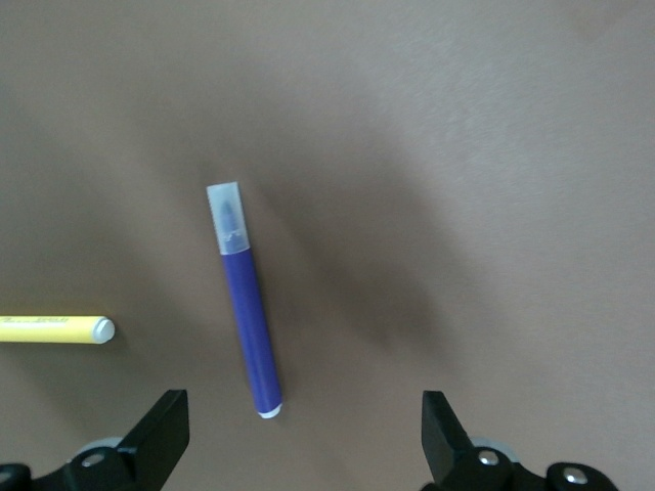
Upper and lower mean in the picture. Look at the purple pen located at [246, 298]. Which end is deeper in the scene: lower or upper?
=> lower
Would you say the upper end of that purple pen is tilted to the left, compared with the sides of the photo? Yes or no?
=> yes
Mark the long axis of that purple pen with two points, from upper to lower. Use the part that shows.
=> [222, 183] and [272, 417]
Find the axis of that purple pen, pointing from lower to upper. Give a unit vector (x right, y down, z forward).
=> [-0.16, -0.97, -0.19]
